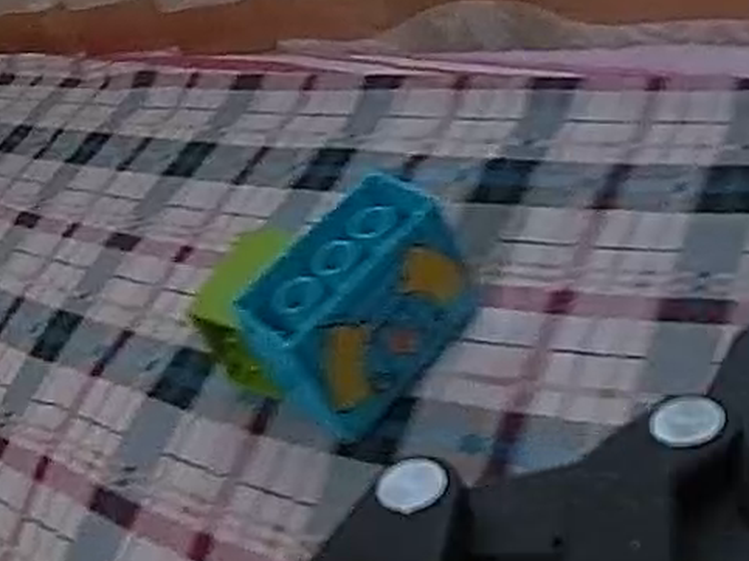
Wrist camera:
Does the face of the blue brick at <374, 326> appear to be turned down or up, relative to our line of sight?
Down.
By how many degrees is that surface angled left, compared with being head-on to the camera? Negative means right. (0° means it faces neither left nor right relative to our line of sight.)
-40
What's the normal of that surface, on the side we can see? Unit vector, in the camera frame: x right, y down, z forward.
[0.61, 0.28, -0.74]
